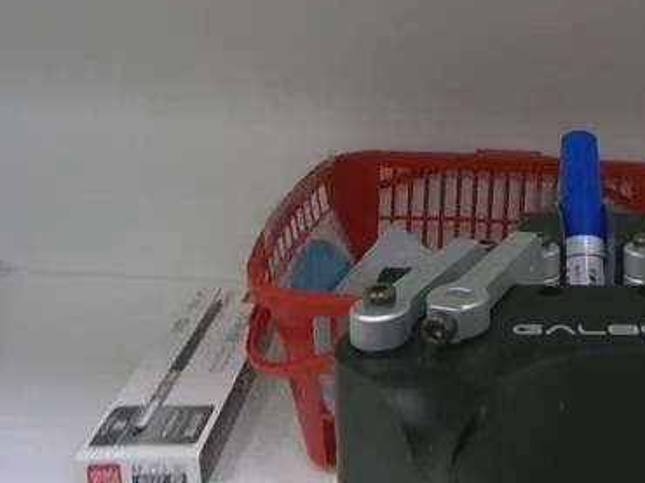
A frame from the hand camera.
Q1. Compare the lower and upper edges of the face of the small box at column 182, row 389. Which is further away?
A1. upper

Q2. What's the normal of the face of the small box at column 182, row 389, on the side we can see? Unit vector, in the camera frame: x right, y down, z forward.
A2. [-0.04, -0.87, -0.48]

